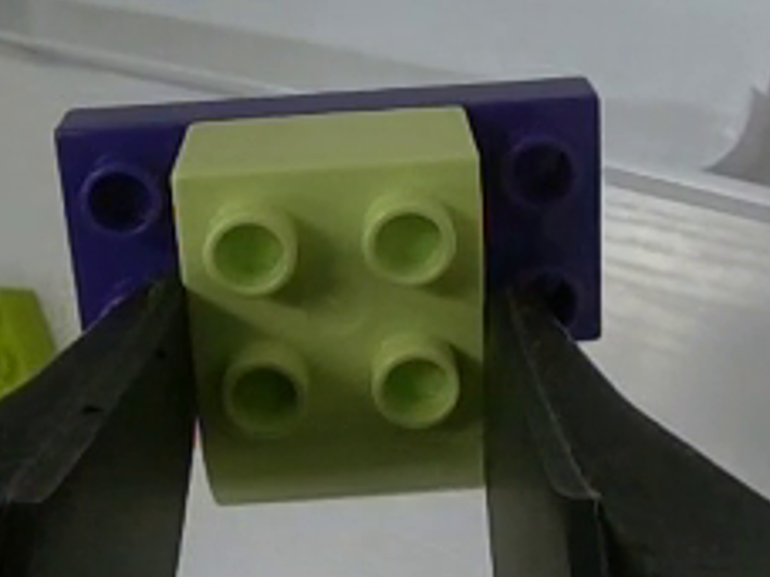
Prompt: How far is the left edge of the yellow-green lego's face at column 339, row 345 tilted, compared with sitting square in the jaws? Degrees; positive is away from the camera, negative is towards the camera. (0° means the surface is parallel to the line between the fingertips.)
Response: -3

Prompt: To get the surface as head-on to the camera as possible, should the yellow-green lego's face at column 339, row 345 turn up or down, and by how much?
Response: turn it 27° up

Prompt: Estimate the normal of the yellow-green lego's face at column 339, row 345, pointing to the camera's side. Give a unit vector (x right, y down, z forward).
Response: [0.04, 0.42, -0.91]

